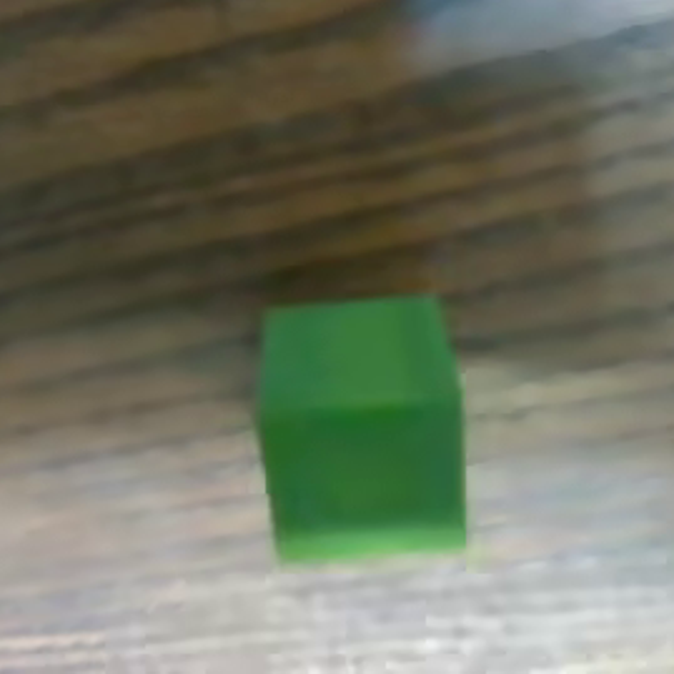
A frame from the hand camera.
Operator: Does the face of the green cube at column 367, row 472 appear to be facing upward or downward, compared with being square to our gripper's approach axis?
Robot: upward
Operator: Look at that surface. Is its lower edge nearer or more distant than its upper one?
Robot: more distant
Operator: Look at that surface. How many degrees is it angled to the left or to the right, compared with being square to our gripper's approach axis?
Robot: to the right by 2 deg
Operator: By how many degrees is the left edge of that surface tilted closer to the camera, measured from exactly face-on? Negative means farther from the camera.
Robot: 3
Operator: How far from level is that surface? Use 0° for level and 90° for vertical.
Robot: 9 deg
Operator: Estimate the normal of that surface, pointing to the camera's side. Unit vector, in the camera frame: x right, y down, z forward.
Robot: x=0.01, y=0.36, z=-0.93
